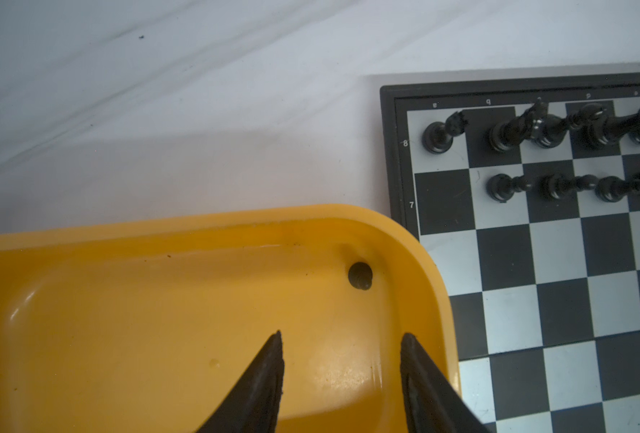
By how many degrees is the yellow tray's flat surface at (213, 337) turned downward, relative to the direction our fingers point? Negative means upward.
-29

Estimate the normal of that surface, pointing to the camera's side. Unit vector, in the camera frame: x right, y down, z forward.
(-0.01, -0.02, -1.00)

